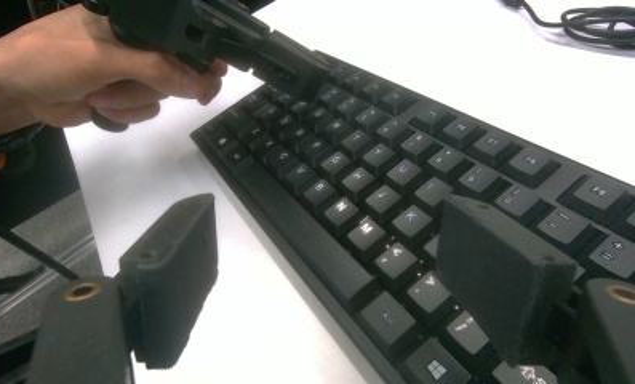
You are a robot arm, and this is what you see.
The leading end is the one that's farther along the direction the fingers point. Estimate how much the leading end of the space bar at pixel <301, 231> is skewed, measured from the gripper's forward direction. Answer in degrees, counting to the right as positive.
-33

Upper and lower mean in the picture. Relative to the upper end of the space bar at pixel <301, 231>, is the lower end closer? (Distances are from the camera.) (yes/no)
Yes.

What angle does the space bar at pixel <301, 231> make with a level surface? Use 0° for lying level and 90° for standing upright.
1°.

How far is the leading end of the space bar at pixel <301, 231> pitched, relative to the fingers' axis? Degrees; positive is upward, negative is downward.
20

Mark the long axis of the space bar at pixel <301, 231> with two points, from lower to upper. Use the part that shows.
<365, 300> and <241, 164>

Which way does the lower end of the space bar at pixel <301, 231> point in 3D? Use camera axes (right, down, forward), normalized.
x=0.57, y=0.52, z=-0.64

